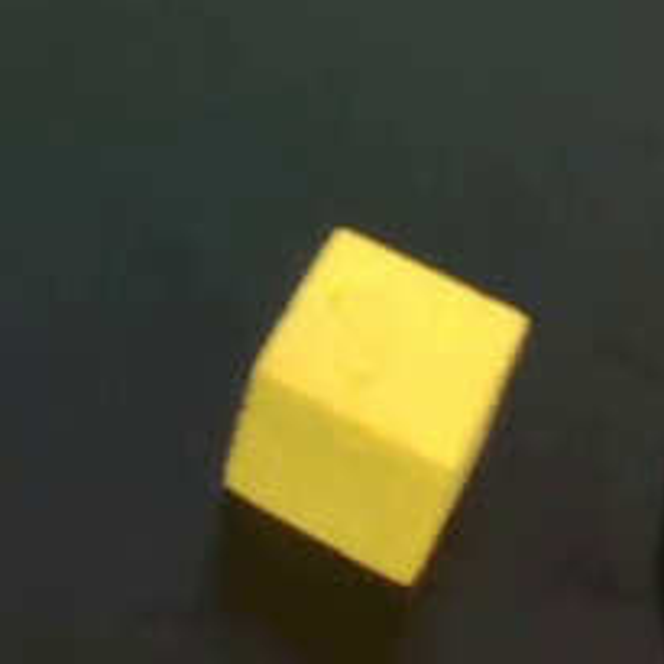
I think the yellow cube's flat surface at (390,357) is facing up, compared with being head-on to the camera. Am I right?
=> yes
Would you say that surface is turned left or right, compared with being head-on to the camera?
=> right
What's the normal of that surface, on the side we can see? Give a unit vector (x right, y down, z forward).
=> (0.23, -0.59, -0.77)
